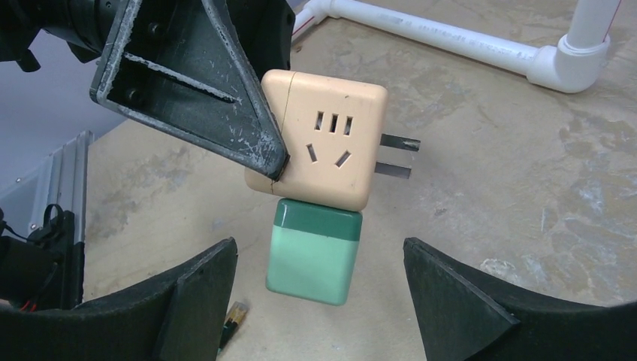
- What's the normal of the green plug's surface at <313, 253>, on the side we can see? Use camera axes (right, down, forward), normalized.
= [-0.09, 0.00, -1.00]
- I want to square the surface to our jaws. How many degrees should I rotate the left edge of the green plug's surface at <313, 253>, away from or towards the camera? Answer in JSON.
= {"turn": "towards", "degrees": 5}
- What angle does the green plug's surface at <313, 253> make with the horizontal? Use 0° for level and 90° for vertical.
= 37 degrees
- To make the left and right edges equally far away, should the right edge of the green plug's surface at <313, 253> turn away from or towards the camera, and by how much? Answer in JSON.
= {"turn": "away", "degrees": 6}
